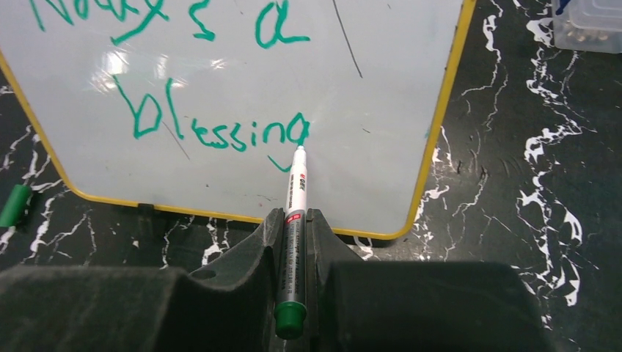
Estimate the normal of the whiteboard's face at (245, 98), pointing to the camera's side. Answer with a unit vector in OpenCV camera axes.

(-0.17, 0.57, -0.80)

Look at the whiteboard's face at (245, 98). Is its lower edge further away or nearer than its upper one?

Further away

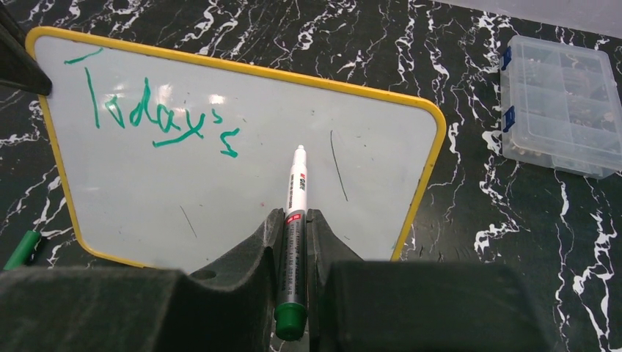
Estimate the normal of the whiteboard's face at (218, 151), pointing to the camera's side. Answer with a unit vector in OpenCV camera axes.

(-0.18, 0.44, -0.88)

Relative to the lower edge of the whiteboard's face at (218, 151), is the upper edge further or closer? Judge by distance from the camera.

Closer

